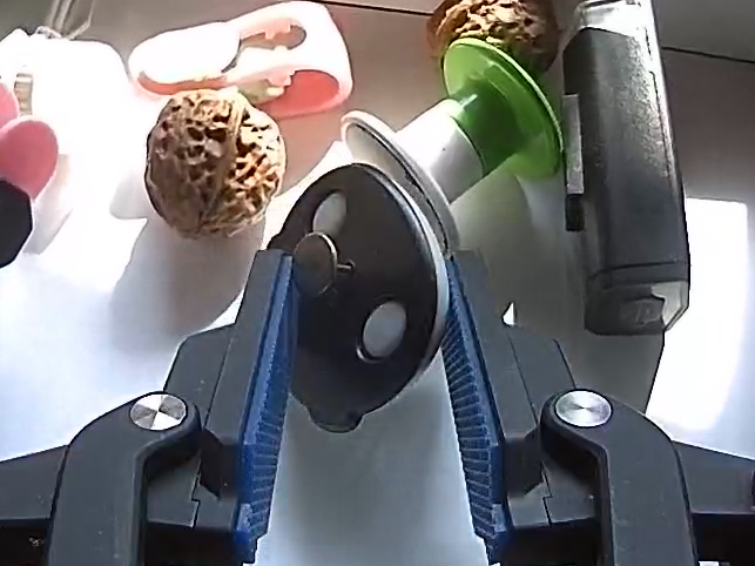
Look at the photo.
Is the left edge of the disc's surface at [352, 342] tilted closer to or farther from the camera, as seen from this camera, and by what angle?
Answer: Farther by 32°
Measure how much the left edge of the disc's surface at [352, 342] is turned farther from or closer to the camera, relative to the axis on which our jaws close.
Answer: Farther by 31°
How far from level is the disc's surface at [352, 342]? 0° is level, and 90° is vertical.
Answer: 36°
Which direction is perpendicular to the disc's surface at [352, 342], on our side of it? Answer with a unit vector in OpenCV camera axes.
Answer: [-0.49, 0.05, -0.87]
